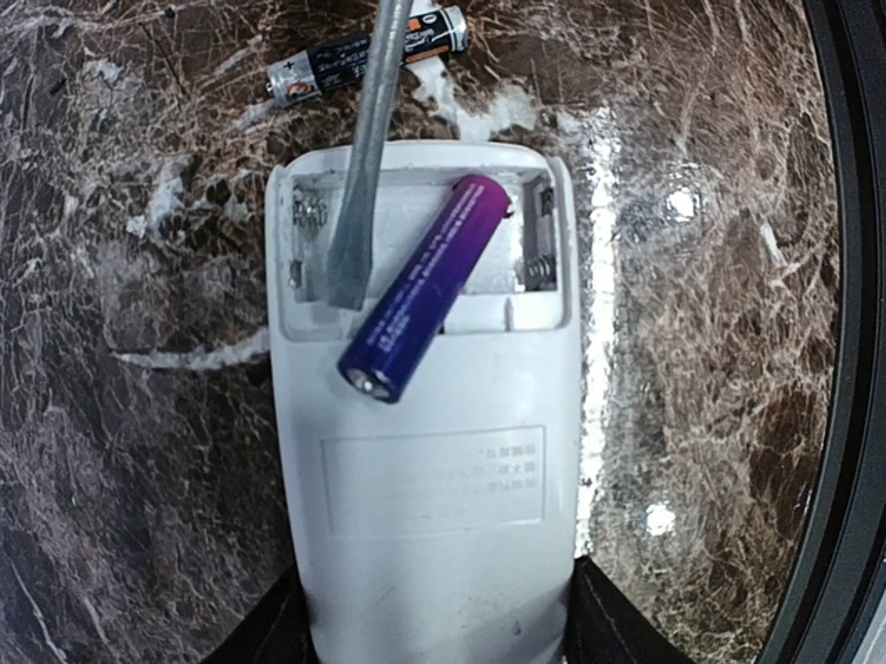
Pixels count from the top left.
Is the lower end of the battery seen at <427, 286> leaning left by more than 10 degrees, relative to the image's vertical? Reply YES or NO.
YES
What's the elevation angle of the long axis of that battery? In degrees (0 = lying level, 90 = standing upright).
14 degrees
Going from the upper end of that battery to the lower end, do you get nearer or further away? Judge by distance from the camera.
nearer
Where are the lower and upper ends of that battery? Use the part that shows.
<362, 392> and <493, 180>
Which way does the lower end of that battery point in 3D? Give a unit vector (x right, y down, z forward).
[-0.50, 0.84, -0.20]
